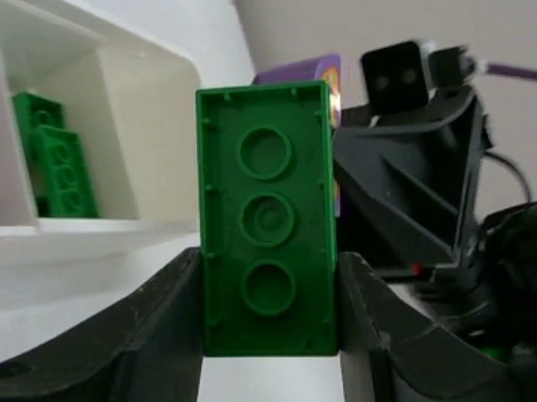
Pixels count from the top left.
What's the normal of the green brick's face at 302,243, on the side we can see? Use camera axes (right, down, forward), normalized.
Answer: [-0.14, -0.11, -0.98]
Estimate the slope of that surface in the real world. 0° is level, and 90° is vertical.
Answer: 73 degrees.
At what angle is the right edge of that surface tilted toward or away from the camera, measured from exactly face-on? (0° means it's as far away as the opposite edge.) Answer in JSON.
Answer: {"direction": "toward", "degrees": 5}
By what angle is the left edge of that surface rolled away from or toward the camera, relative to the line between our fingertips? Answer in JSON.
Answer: {"direction": "away", "degrees": 4}
